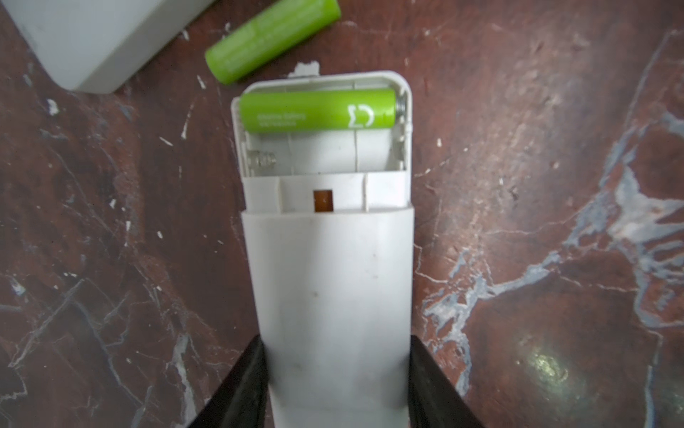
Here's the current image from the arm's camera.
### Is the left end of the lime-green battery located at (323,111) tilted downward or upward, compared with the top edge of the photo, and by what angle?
down by 2°

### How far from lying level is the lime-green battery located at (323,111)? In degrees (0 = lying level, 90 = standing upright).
8°

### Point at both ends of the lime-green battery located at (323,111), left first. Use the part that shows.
(240,114) and (404,108)

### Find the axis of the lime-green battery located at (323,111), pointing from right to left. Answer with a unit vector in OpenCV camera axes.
(-1.00, 0.01, 0.05)

